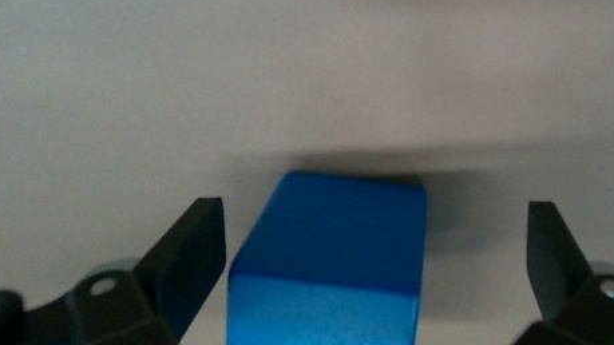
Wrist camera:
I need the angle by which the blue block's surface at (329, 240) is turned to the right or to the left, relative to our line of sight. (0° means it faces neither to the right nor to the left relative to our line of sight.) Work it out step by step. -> Normal (right, down, forward): [0.04, -0.86, -0.51]
Result: Right by 5°.
